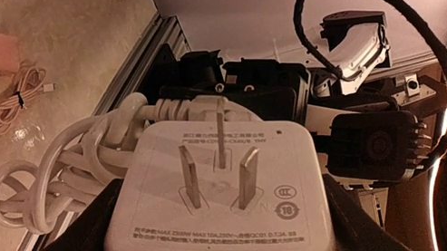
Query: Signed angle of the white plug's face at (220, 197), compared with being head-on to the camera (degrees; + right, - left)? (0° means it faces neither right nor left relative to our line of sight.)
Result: -2
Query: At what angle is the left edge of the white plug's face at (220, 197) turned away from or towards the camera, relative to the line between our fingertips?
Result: away from the camera by 1 degree
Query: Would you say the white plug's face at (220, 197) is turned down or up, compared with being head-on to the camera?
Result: up
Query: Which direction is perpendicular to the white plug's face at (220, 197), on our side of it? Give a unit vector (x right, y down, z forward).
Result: [-0.02, -0.71, -0.70]
